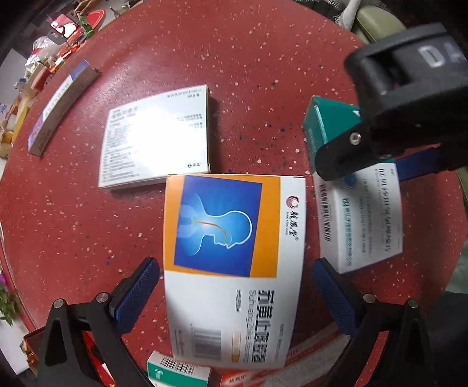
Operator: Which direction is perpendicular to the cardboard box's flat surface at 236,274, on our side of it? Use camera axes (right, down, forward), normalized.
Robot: x=-0.05, y=-0.12, z=-0.99
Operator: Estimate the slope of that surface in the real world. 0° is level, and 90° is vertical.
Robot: 0 degrees
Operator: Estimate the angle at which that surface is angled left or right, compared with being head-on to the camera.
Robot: left by 2 degrees
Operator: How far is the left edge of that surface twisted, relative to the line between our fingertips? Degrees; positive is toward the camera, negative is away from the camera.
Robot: -3
